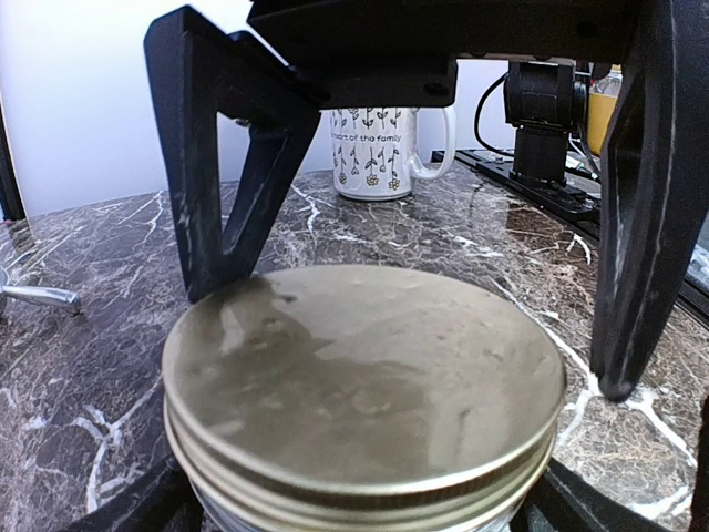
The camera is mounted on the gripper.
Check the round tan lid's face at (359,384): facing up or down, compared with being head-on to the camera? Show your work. Normal (right, down, forward): [0.03, -0.89, -0.45]
Result: Up.
